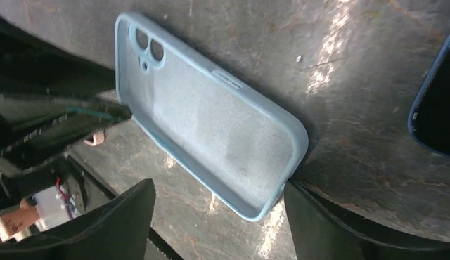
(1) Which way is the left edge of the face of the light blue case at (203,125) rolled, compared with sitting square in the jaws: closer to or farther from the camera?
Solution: Farther from the camera
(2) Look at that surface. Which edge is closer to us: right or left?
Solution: The right edge
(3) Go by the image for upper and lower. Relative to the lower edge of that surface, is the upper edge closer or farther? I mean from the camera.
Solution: Closer
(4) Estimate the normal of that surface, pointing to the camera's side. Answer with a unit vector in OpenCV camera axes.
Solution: x=-0.63, y=0.30, z=-0.72
